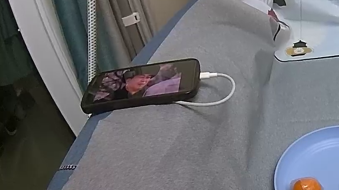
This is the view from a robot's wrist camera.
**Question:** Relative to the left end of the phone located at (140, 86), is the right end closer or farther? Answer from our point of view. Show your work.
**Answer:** Ends: right (201, 76); left (79, 98)
Axis, left to right (right, down, forward): [0.97, -0.14, -0.18]
Result: closer

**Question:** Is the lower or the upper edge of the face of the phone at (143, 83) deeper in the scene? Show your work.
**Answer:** Normal (right, down, forward): [-0.22, -0.77, -0.59]
Result: the upper edge

